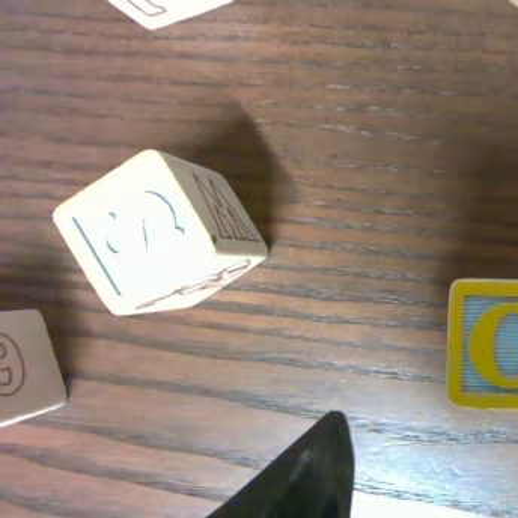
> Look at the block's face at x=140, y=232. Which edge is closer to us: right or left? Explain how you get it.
Normal (right, down, forward): x=-0.40, y=-0.01, z=-0.92
Result: The right edge.
